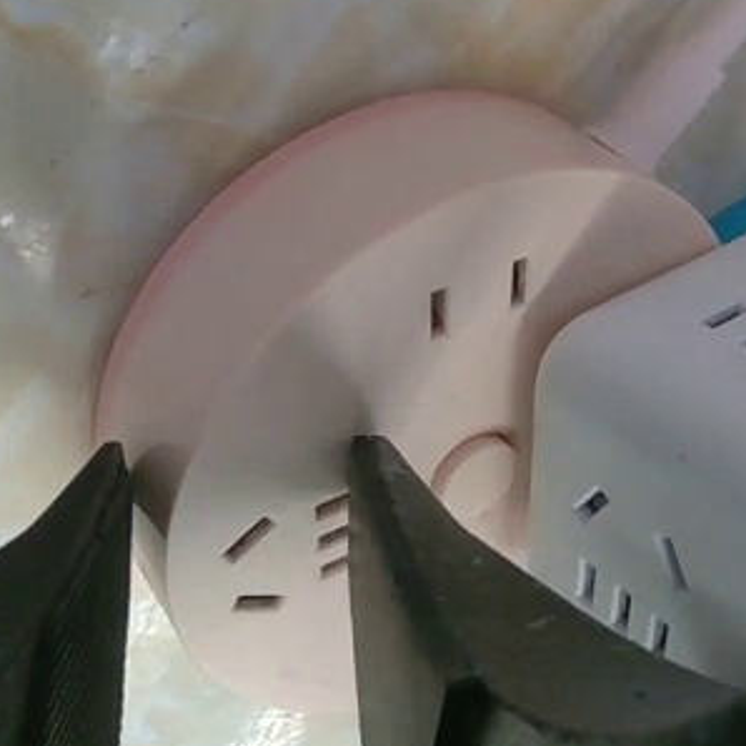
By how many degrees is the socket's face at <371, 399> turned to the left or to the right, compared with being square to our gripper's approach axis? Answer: 24° to the right.
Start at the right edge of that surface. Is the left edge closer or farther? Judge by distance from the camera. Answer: Closer.
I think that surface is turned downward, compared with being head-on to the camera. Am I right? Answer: Yes.
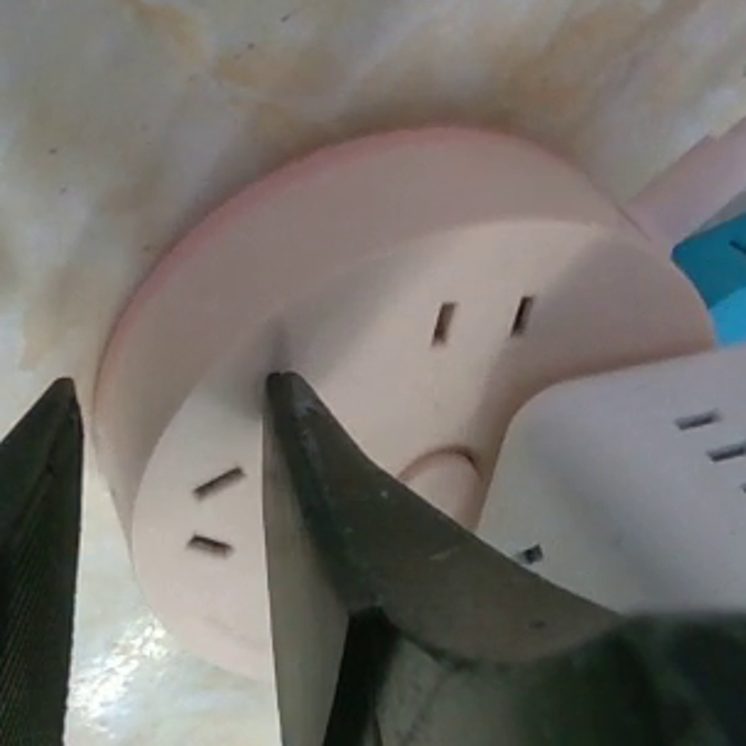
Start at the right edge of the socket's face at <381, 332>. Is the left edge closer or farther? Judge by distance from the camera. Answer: Closer.
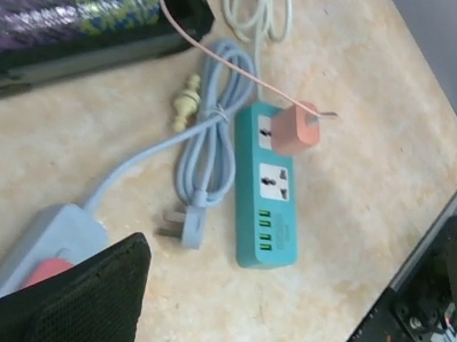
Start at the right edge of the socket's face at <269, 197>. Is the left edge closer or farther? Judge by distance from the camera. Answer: Closer.
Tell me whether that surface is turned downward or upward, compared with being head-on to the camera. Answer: Upward.
